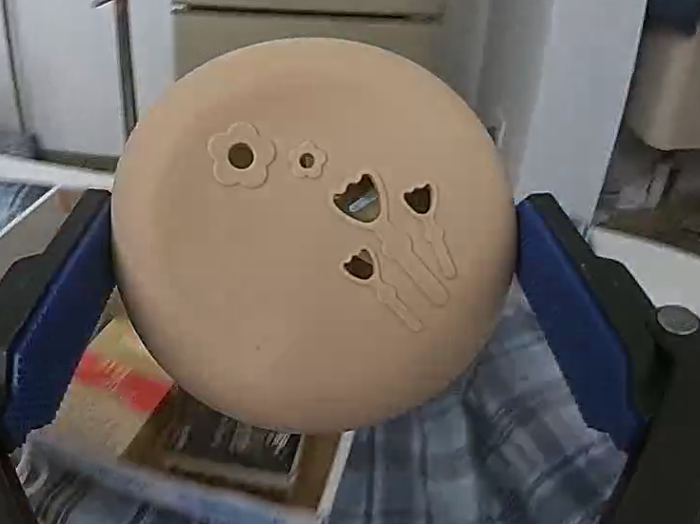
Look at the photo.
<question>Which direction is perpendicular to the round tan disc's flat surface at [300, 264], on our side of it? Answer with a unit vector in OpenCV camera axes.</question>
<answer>x=0.09, y=-0.06, z=-0.99</answer>
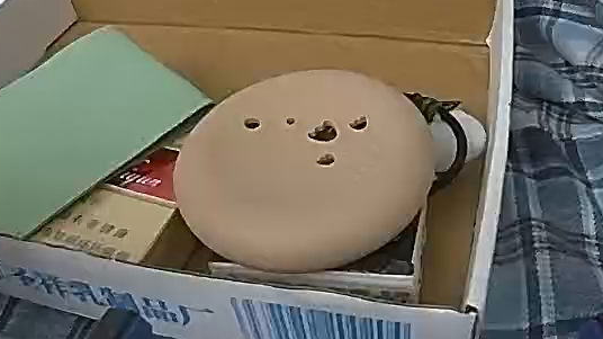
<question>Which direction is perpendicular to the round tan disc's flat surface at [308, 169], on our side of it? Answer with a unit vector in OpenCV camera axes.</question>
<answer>x=-0.16, y=-0.67, z=-0.72</answer>
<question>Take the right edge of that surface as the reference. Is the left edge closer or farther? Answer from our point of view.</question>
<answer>farther</answer>
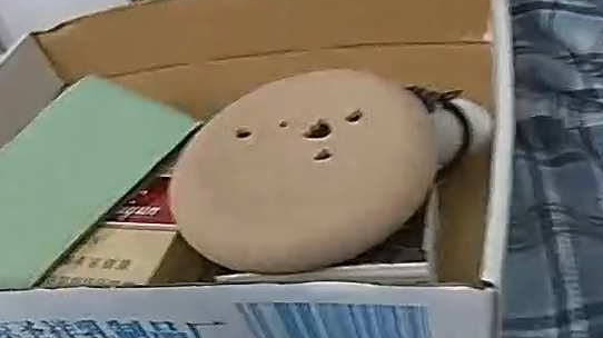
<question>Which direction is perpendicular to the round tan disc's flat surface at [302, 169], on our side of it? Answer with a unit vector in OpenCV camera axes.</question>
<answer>x=-0.27, y=-0.69, z=-0.67</answer>
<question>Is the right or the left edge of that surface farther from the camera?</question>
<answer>left</answer>
